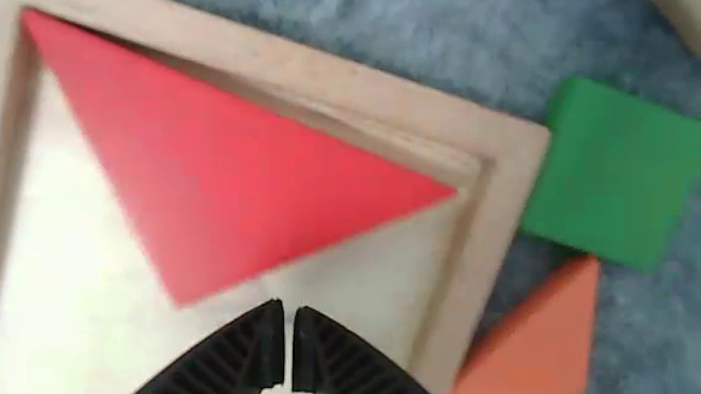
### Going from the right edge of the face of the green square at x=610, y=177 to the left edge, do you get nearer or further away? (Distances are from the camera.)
Nearer.

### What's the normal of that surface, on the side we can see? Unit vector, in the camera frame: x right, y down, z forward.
[0.09, 0.12, -0.99]

